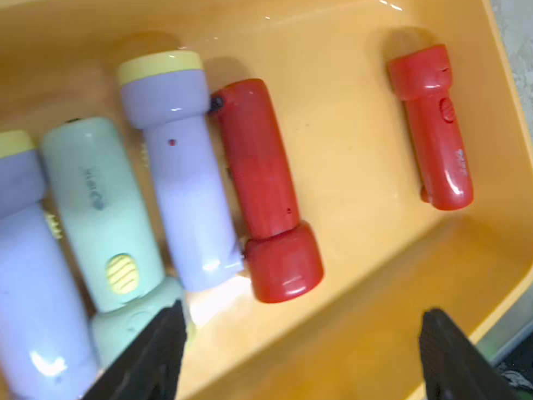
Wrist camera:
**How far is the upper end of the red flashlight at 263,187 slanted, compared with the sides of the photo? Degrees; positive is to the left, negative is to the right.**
14

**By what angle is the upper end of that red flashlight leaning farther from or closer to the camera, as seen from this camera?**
4 degrees closer

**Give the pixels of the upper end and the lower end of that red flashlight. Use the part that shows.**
237,81 and 290,299

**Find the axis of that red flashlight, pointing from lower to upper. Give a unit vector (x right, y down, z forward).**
x=-0.26, y=-0.96, z=-0.09

